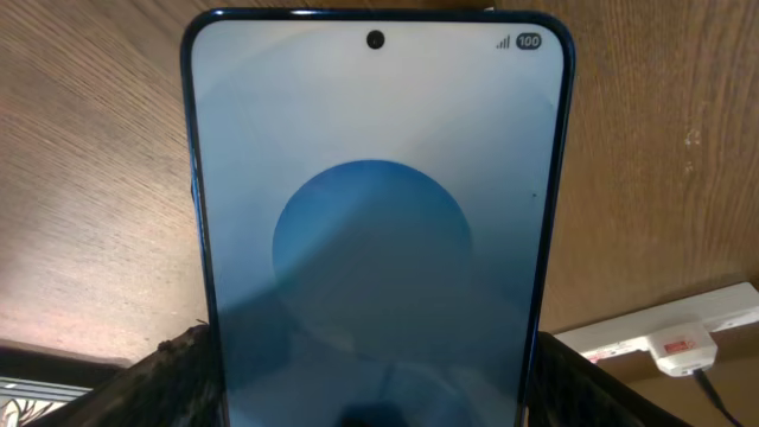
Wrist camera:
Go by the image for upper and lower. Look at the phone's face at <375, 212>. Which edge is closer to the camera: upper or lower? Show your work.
Normal (right, down, forward): (-0.02, 0.35, -0.94)
Result: Upper.
